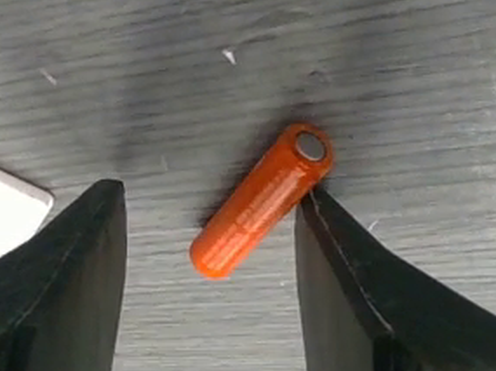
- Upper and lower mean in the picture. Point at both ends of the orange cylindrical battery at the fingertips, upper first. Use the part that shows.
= 322,132 and 198,270
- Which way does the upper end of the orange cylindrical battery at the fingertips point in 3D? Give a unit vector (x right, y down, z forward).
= [0.53, -0.61, -0.59]
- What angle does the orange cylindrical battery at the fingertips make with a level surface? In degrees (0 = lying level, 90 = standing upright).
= 10 deg
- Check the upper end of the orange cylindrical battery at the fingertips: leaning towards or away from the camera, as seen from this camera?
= towards
